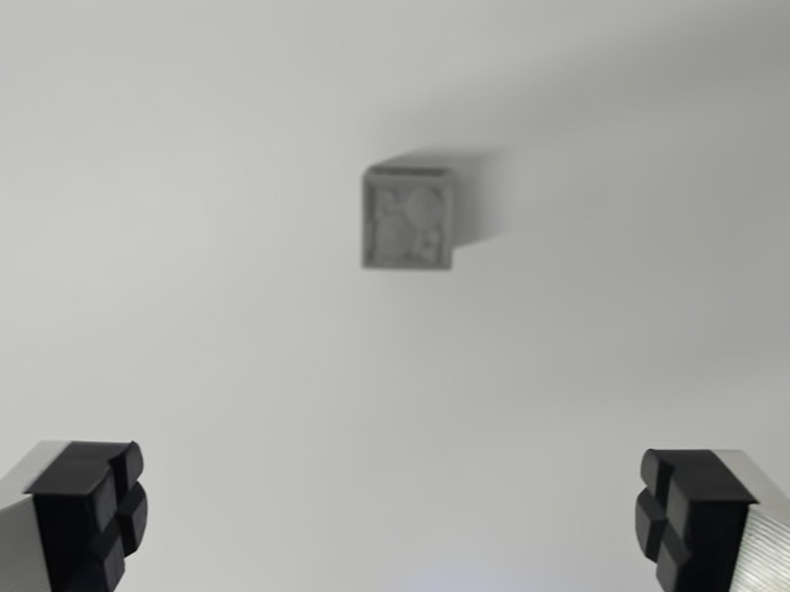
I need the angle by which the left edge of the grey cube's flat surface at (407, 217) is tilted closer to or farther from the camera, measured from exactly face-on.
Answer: 0°
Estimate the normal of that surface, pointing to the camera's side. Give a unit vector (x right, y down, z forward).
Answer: [-0.03, 0.26, -0.96]
